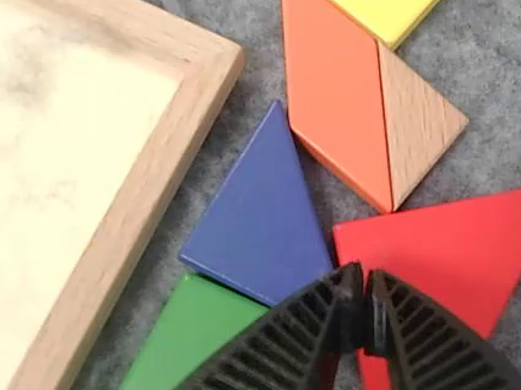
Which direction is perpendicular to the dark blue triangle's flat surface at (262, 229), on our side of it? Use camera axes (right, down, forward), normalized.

[-0.03, -0.24, -0.97]

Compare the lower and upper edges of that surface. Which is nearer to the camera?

the lower edge

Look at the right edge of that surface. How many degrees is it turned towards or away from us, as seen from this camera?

1° towards us

